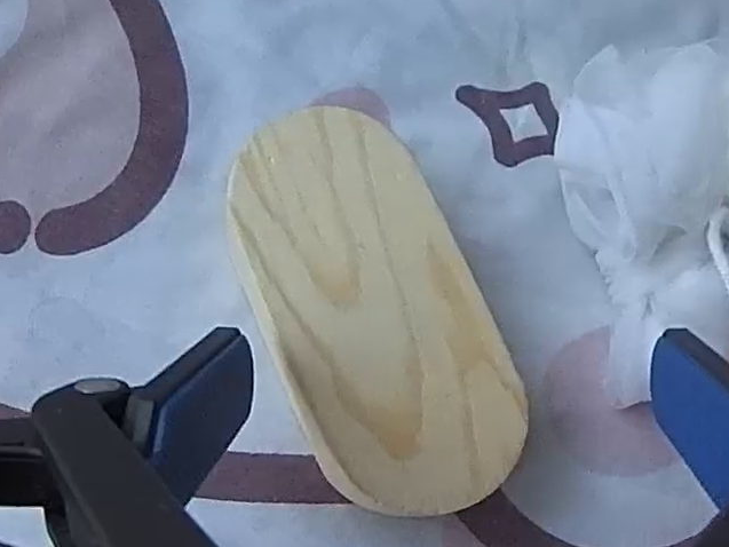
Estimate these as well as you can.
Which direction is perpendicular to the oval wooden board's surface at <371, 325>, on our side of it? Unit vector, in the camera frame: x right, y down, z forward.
(0.17, -0.28, -0.95)
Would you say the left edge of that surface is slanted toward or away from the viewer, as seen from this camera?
toward
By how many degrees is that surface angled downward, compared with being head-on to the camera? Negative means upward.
-13
